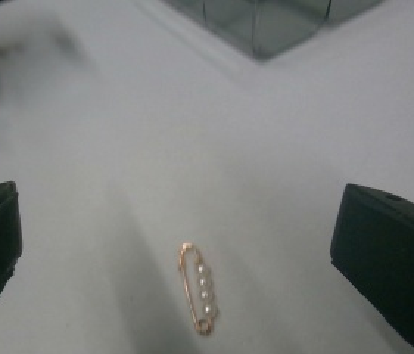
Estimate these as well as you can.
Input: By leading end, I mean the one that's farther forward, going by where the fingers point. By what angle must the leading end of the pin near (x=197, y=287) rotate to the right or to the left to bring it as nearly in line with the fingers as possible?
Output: turn it 7° right
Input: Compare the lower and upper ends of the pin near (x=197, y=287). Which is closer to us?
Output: lower
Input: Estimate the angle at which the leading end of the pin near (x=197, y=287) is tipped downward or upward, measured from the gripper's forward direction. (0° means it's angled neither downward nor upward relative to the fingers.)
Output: 31° up
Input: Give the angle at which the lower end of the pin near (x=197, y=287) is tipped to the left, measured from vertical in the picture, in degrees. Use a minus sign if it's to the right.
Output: -12
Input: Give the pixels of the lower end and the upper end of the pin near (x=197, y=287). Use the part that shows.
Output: (x=208, y=335) and (x=187, y=243)
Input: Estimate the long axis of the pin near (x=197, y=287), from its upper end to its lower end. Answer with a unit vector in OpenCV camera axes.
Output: (0.23, 0.75, -0.62)
